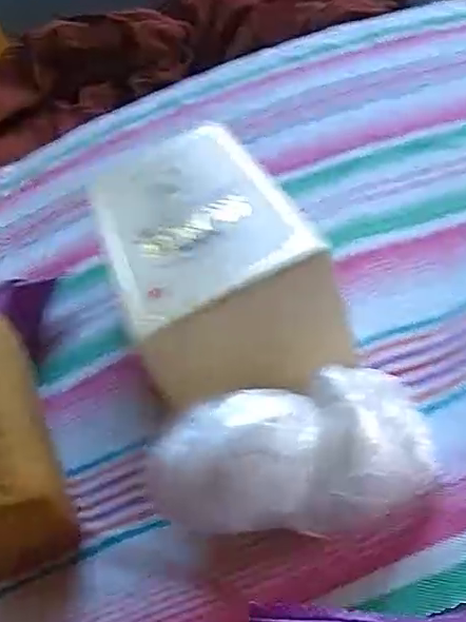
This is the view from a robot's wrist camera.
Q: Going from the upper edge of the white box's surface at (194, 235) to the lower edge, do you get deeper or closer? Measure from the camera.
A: Closer.
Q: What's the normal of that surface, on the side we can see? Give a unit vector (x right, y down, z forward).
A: (-0.34, -0.69, -0.65)
